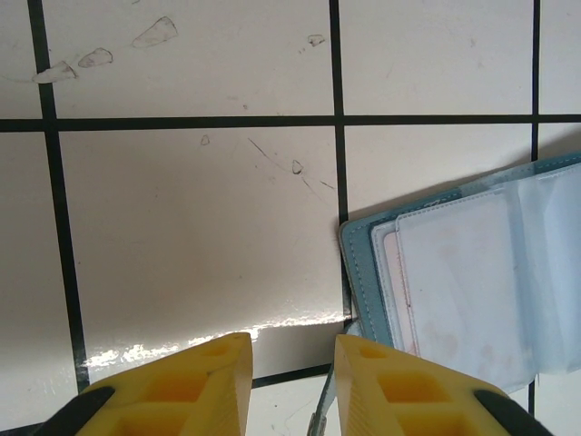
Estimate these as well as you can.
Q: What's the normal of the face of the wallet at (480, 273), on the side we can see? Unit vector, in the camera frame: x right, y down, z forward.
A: [0.28, 0.06, -0.96]
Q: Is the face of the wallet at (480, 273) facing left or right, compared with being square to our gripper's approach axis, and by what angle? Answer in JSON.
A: {"direction": "right", "degrees": 18}
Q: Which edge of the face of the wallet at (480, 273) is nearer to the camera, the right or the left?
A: The left edge
